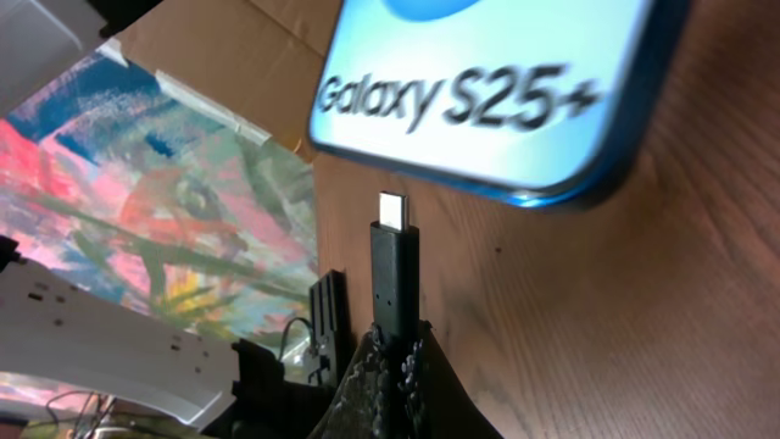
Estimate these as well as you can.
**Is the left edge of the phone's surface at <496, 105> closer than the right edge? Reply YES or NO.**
NO

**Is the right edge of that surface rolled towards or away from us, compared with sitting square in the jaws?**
Towards

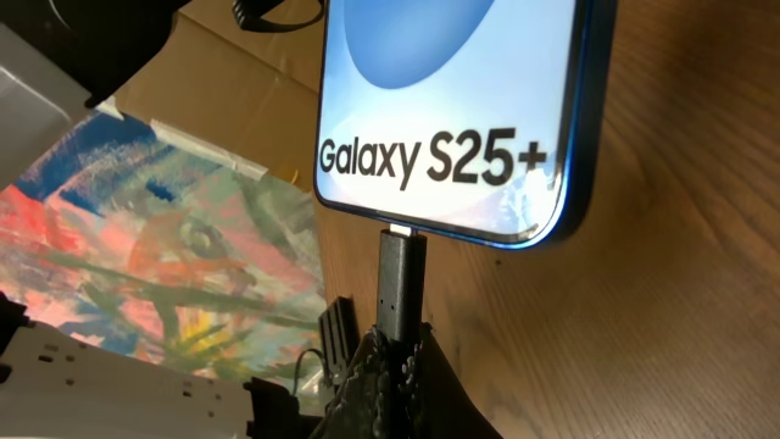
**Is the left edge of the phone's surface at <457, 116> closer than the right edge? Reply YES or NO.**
NO

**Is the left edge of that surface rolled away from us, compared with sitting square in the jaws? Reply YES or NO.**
YES

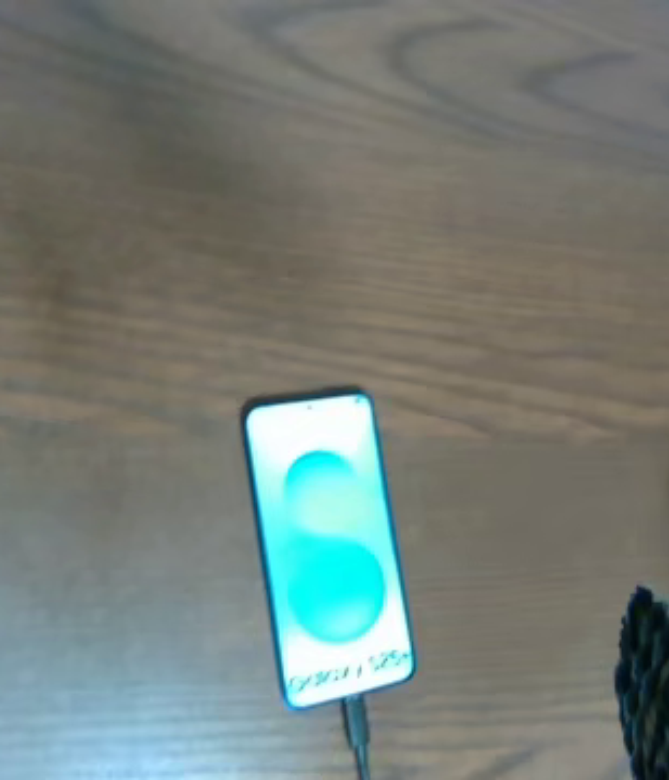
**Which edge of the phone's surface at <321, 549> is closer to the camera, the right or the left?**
Left

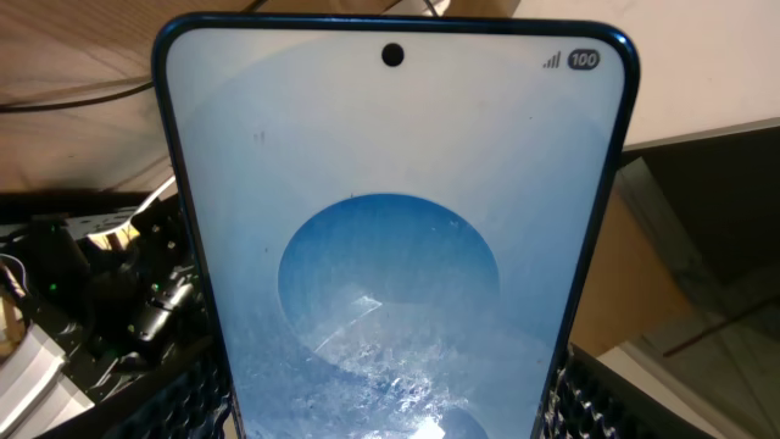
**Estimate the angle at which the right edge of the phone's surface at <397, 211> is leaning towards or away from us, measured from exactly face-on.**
1 degree towards

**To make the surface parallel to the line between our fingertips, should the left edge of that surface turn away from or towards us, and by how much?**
Turn it 1 degree towards us

